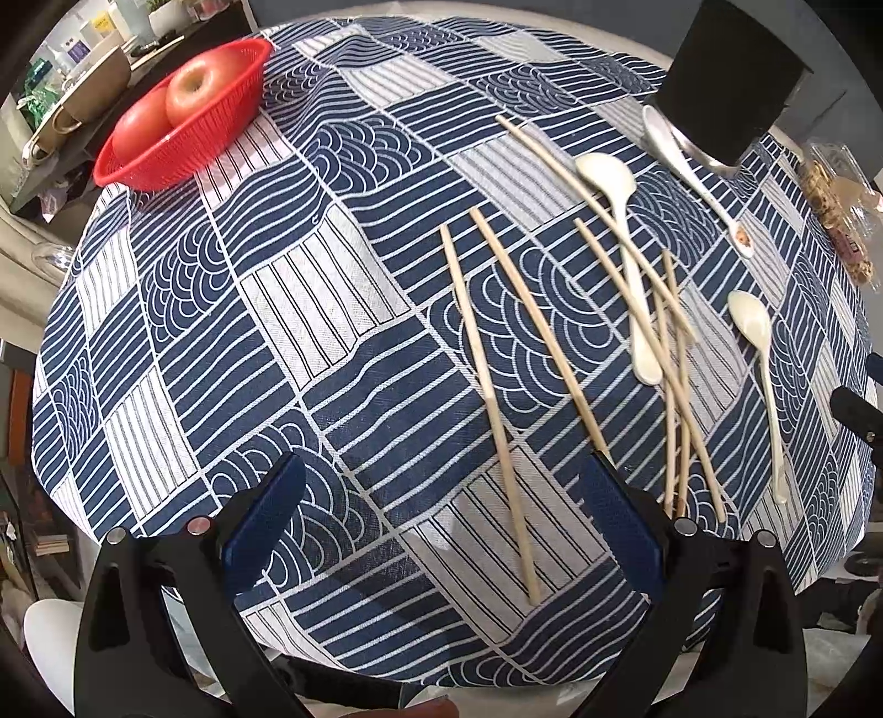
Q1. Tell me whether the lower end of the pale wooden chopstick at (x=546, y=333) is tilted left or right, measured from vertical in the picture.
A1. Right.

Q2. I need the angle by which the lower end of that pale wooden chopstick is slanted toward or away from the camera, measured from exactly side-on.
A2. Toward by 9°.

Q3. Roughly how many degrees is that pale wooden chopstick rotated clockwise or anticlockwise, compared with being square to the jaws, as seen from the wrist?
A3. Anticlockwise by 28°.

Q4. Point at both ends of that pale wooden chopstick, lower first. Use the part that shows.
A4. (x=608, y=464) and (x=471, y=208)

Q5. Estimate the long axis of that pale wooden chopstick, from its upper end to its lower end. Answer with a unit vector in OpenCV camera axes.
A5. x=0.42, y=0.88, z=-0.20

